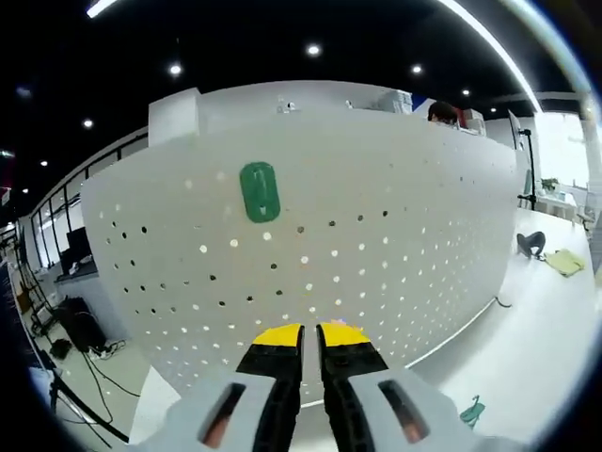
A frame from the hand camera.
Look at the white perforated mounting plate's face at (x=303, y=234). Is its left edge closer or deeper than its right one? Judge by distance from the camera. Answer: Closer.
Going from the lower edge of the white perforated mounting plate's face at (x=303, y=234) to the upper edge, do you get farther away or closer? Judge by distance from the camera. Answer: Closer.
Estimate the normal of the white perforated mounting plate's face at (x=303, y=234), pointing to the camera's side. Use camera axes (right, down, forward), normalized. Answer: x=0.20, y=0.21, z=-0.96
